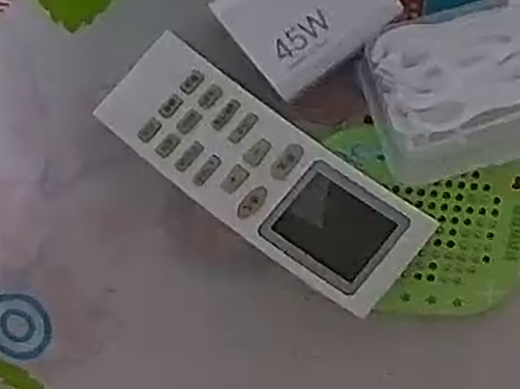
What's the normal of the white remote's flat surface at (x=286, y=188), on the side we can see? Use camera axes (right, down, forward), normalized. [-0.11, -0.02, -0.99]
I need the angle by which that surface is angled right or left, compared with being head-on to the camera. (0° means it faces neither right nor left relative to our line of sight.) left by 5 degrees
